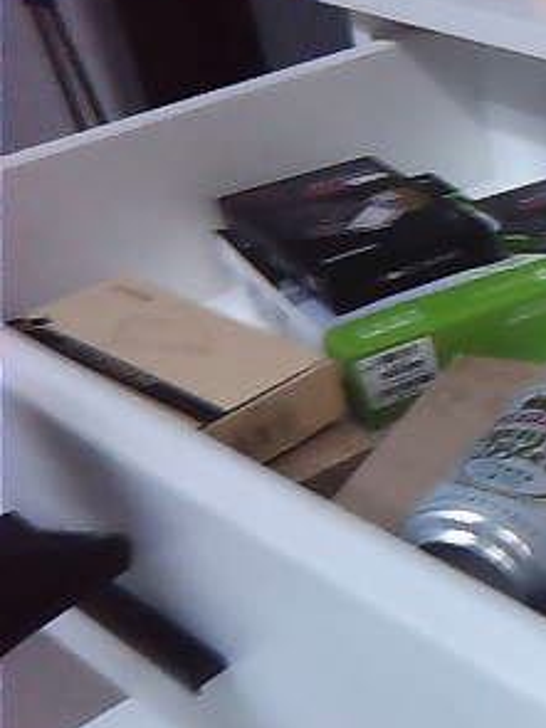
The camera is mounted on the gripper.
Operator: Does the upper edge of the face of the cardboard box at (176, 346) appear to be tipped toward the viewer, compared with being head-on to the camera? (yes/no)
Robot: no
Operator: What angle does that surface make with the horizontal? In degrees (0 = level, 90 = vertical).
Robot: 0°
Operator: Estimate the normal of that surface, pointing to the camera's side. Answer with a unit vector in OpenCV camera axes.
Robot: x=-0.23, y=-0.85, z=-0.47
